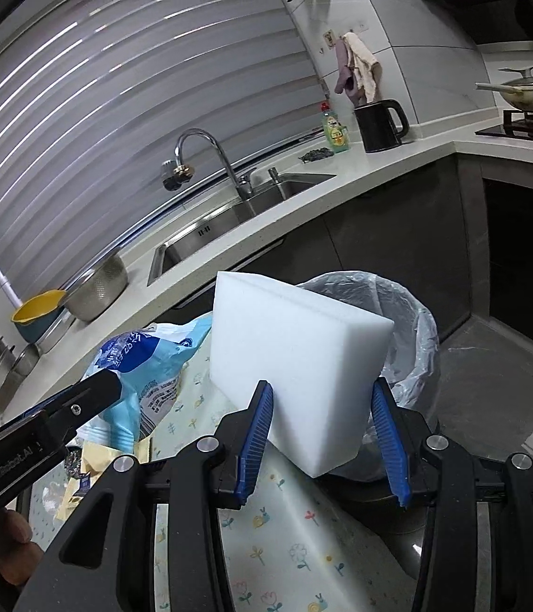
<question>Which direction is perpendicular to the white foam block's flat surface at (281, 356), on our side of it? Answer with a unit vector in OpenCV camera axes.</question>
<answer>[-0.81, -0.03, -0.59]</answer>
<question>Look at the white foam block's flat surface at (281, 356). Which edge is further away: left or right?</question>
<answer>left</answer>
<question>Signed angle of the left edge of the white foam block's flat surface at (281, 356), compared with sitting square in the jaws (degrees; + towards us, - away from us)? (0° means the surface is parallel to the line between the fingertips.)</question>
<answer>-43</answer>
